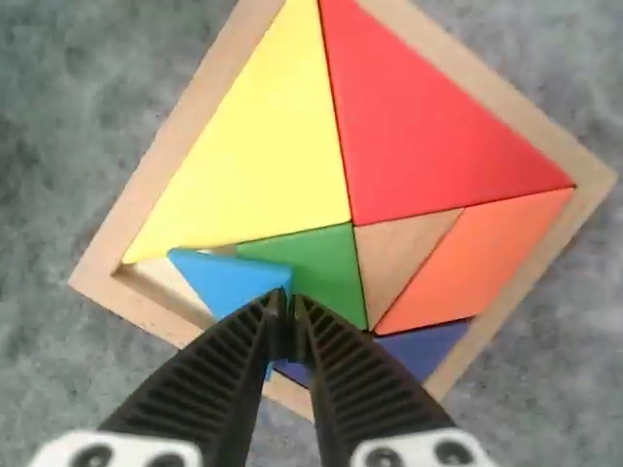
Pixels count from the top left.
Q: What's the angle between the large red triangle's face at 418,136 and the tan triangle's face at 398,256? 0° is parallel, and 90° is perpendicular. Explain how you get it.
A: Normal (right, down, forward): (0.10, 0.20, -0.97)
Other normal: (0.10, 0.22, -0.97)
Result: 1 degree
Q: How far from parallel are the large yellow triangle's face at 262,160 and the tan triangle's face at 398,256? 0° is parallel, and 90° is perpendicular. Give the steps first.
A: Normal (right, down, forward): (0.06, 0.19, -0.98)
Other normal: (0.10, 0.22, -0.97)
Result: 3 degrees
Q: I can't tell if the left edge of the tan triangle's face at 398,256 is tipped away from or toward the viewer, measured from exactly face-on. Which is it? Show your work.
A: Normal (right, down, forward): (0.10, 0.22, -0.97)
Result: toward
